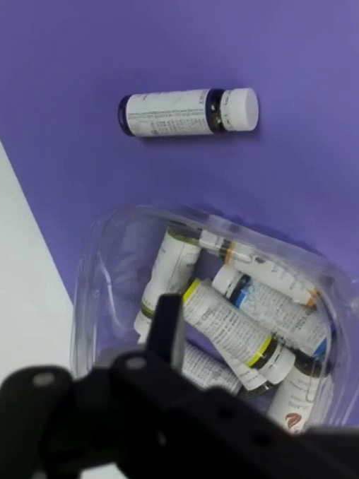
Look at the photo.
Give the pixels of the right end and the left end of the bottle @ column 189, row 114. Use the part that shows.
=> column 258, row 107 and column 118, row 120
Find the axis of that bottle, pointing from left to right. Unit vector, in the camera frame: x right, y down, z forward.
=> [0.89, 0.01, -0.45]
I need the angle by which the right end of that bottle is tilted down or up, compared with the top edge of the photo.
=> 5 degrees up
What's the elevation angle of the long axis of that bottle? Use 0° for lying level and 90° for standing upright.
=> 3 degrees
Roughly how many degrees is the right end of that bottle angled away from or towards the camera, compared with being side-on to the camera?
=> 26 degrees towards
